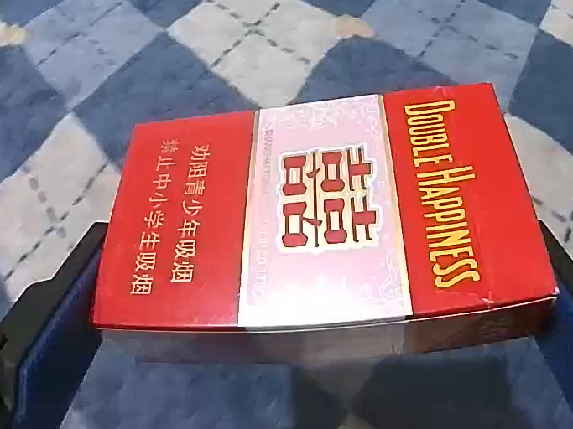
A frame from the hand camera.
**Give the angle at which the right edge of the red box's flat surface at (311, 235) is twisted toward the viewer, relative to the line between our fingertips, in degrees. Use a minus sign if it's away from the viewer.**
8

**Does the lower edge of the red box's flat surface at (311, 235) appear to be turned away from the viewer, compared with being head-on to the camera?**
No

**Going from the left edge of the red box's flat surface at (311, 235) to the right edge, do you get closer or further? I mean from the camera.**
Closer

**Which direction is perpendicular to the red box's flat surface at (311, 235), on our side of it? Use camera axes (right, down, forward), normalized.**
[-0.17, -0.52, -0.83]

